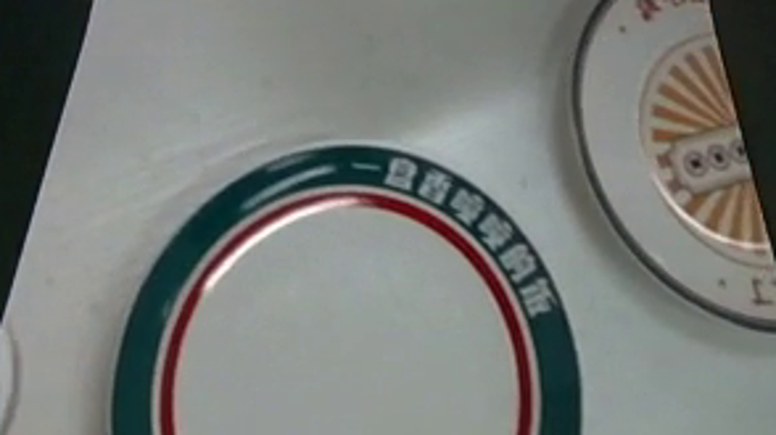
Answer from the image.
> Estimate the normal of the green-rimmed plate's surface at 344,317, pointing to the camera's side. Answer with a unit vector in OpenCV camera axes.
[0.22, -0.17, -0.96]
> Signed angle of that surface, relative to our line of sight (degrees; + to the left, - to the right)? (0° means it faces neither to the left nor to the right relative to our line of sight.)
-10
